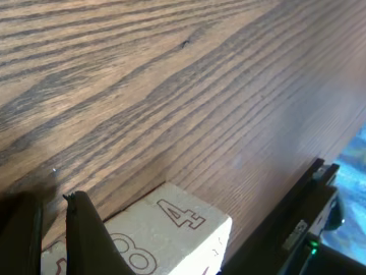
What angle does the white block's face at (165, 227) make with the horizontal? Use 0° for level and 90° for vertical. 90 degrees.
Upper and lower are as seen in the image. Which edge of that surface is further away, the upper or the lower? Upper.
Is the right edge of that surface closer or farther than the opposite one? Farther.
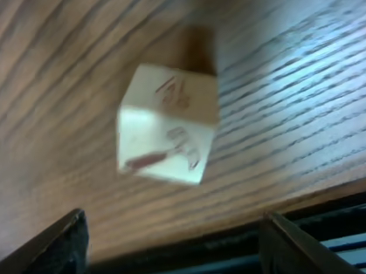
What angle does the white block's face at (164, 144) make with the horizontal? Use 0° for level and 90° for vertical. 6 degrees.
